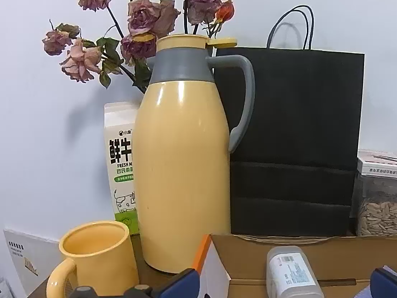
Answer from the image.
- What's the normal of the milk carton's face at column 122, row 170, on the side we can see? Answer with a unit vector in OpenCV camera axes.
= x=0.25, y=0.10, z=-0.96
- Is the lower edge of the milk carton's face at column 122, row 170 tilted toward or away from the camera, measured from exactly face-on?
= Away.
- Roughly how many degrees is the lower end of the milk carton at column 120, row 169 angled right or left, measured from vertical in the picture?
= 4° right.
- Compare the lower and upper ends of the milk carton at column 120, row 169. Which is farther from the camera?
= Lower.
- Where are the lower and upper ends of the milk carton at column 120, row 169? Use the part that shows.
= column 129, row 235 and column 118, row 101
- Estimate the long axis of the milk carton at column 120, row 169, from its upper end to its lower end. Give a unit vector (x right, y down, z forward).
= x=0.02, y=0.99, z=0.10
